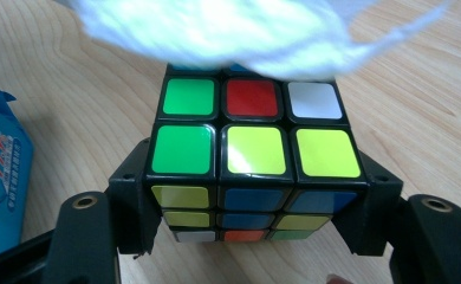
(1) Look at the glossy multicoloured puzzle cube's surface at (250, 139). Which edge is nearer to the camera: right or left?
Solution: The left edge.
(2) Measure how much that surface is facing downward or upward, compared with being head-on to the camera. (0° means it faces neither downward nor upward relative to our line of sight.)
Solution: Upward by 34 deg.
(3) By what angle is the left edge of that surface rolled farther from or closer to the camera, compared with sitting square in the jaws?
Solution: Closer to the camera by 2 deg.
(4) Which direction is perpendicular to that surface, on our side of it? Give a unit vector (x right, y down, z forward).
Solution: x=0.09, y=-0.54, z=-0.84
